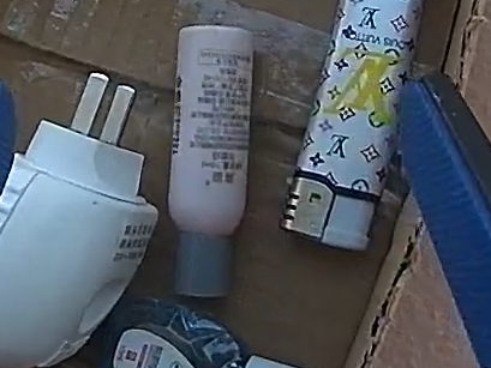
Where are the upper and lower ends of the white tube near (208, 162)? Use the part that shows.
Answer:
(219, 26) and (197, 297)
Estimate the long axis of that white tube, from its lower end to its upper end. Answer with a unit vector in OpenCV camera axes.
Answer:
[0.07, -1.00, -0.02]
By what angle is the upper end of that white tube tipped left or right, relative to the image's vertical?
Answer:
right by 5°
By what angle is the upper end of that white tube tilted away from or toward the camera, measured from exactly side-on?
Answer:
0°
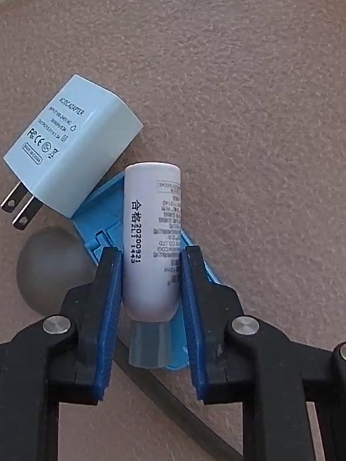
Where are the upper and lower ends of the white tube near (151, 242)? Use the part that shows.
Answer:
(150, 162) and (151, 322)
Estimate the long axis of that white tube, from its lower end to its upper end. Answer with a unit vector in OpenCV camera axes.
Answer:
[-0.01, -1.00, 0.01]
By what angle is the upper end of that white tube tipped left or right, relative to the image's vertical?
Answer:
0°
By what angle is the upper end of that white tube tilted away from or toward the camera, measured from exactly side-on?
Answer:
toward the camera by 2°
